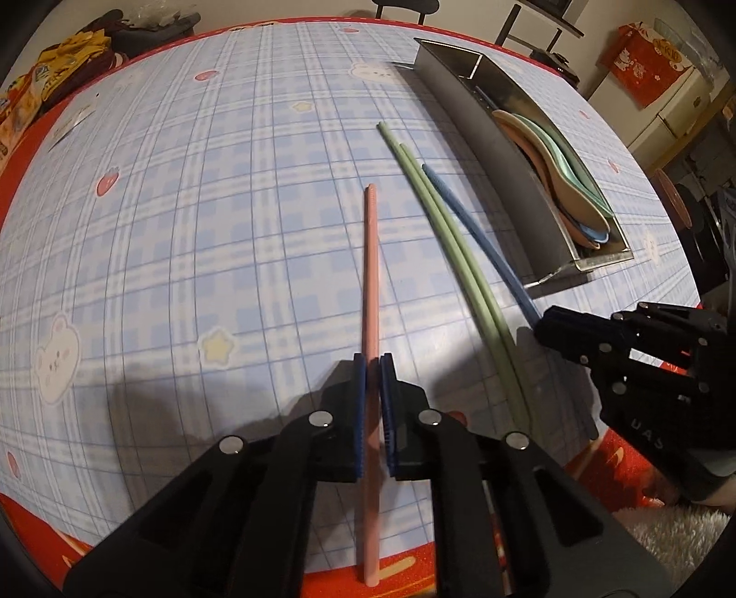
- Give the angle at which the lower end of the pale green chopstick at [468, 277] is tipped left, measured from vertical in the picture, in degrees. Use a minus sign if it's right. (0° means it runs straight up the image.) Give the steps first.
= Ends: lower [529, 443]; upper [382, 121]
Result: -25
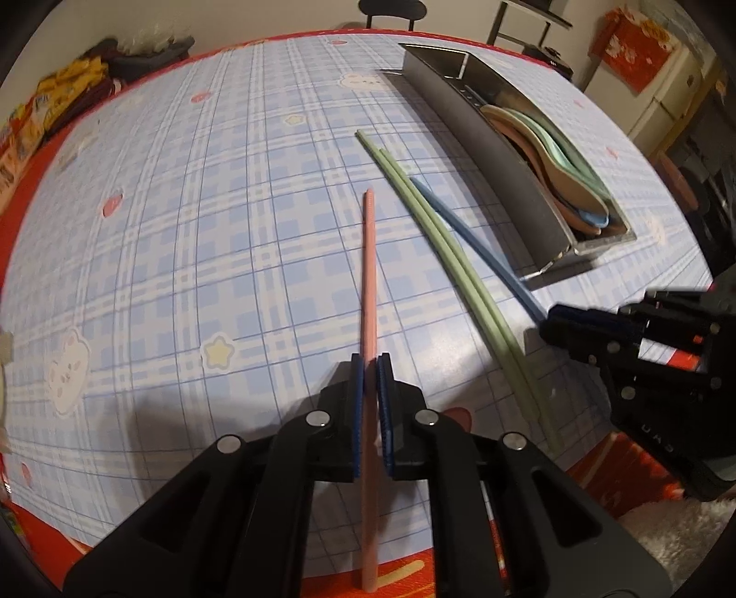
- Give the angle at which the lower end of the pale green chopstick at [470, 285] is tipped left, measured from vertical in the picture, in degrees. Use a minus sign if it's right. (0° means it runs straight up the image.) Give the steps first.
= Ends: lower [554, 454]; upper [360, 129]
Result: -31
